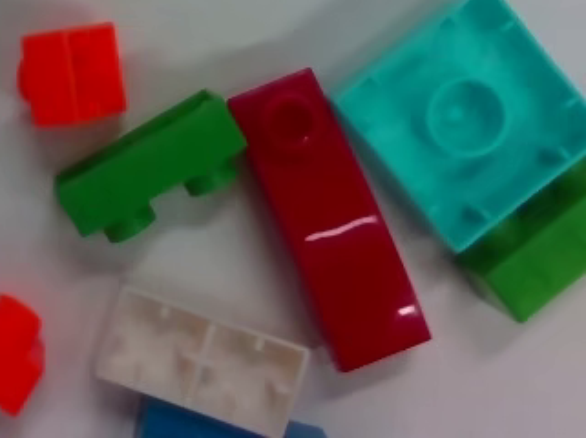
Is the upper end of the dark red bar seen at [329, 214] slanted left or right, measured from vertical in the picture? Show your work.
Ends: upper [272, 82]; lower [390, 357]
Result: Left
